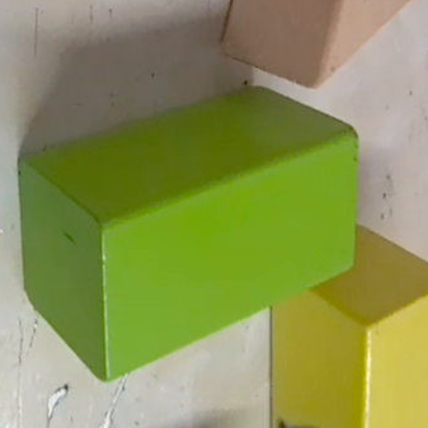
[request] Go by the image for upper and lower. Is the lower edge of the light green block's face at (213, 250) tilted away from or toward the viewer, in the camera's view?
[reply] away from the viewer
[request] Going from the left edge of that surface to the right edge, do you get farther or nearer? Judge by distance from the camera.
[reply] farther
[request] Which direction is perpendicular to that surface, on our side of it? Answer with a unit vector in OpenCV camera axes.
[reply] x=0.64, y=0.37, z=-0.68
